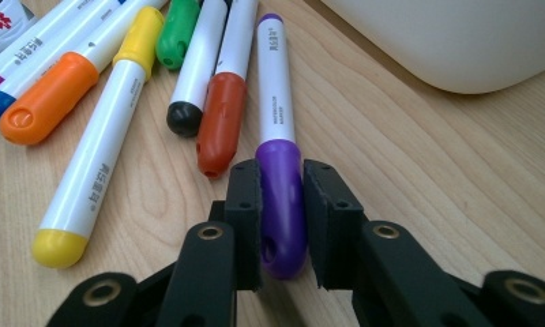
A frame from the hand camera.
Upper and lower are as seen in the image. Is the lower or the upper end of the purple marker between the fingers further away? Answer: the upper end
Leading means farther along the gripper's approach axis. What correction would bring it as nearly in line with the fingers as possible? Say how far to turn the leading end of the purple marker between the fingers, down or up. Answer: turn it 42° down
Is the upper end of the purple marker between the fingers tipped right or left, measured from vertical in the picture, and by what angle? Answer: 4° left
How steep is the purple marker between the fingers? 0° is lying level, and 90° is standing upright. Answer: 2°
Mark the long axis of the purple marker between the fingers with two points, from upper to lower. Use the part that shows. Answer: (269, 14) and (287, 278)
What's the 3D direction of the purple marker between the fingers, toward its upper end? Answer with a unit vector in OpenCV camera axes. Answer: x=-0.05, y=-0.86, z=0.50
